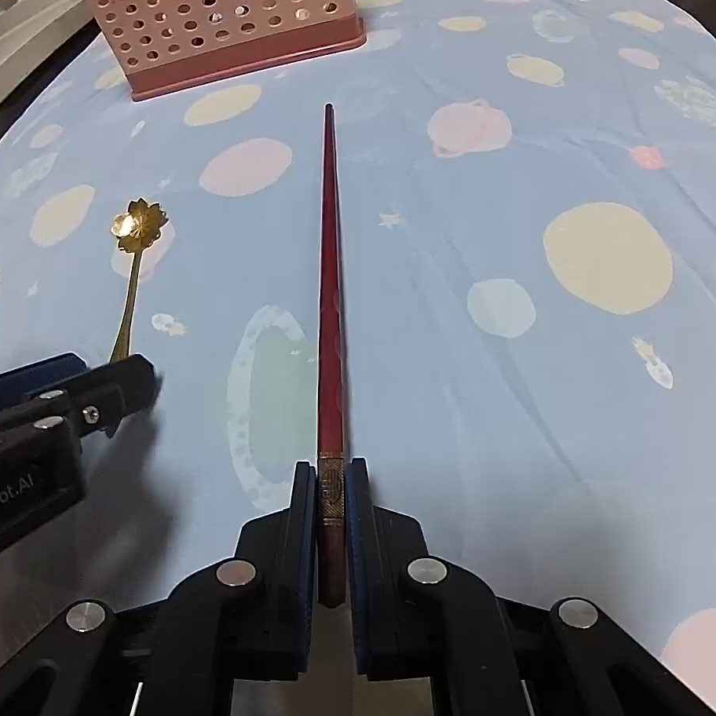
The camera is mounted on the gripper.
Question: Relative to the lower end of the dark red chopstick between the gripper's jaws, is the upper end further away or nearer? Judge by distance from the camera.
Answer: further away

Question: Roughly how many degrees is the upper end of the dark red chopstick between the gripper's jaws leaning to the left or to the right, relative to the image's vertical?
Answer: 0°

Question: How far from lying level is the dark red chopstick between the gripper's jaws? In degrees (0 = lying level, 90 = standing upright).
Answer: 5°

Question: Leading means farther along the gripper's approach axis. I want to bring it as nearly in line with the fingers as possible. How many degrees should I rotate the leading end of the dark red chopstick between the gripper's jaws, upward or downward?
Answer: turn it 39° downward

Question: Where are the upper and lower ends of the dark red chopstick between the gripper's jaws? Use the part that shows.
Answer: (329, 104) and (331, 606)

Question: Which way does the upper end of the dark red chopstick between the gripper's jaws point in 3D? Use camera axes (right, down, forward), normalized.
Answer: x=-0.04, y=-0.81, z=0.59

